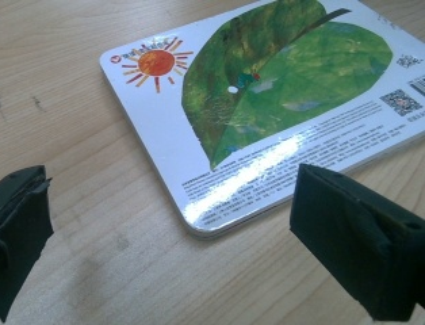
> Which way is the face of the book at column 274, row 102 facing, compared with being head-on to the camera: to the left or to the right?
to the right
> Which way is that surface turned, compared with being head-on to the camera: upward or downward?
upward
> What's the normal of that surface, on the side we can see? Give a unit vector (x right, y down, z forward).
x=0.17, y=-0.49, z=-0.86
